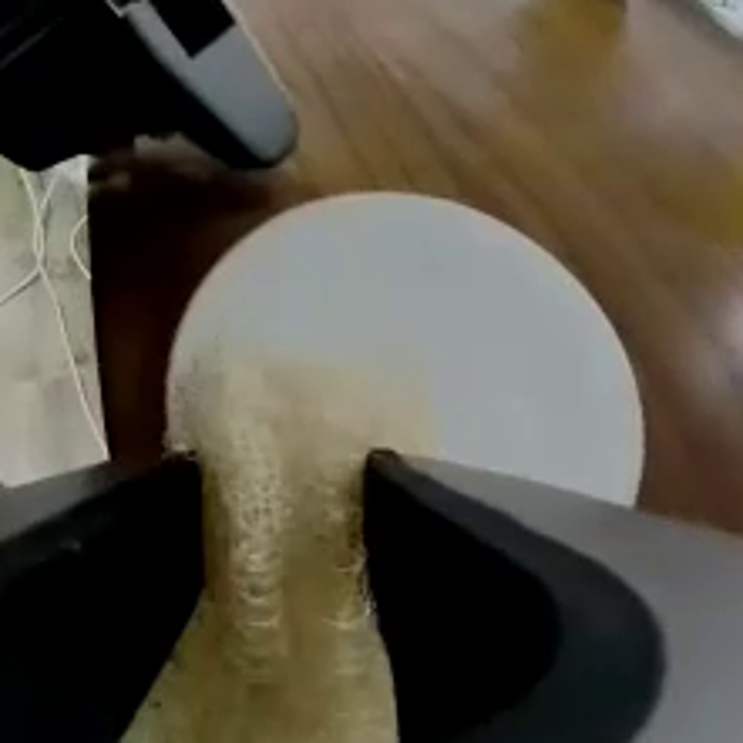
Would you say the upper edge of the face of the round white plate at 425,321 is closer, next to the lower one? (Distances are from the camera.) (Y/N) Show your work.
Normal (right, down, forward): [0.26, -0.32, -0.91]
Result: N

